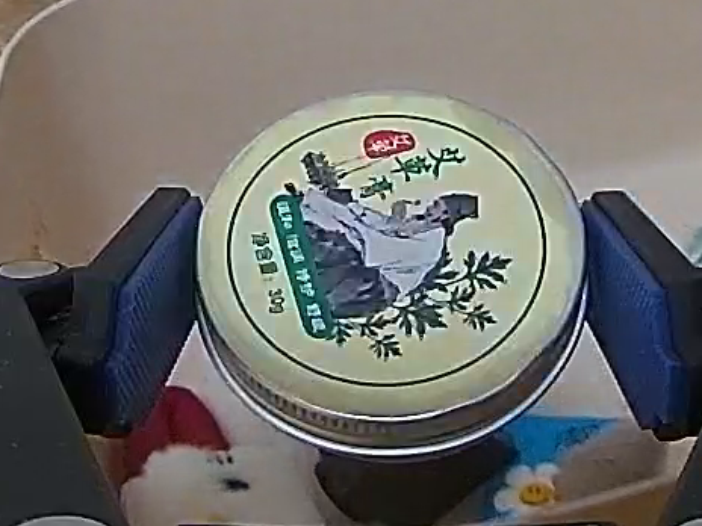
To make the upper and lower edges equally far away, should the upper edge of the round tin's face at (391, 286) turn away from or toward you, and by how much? Turn it 25° toward me.
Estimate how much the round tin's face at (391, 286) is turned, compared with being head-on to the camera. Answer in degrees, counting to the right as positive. -4
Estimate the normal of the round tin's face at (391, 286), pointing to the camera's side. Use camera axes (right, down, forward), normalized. x=-0.09, y=-0.45, z=-0.89
